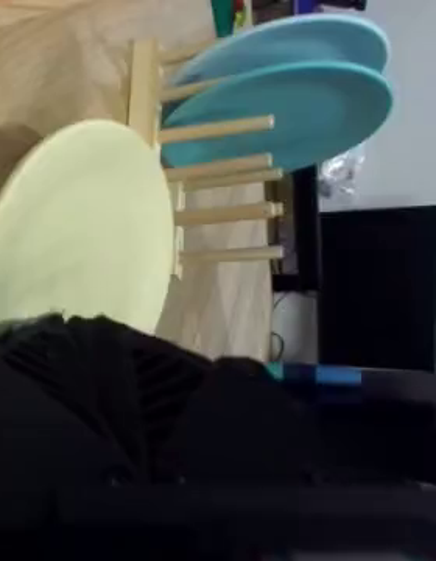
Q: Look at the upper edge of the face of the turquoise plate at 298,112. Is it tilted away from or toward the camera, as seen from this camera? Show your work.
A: Normal (right, down, forward): (0.04, 0.93, -0.36)
Result: Toward
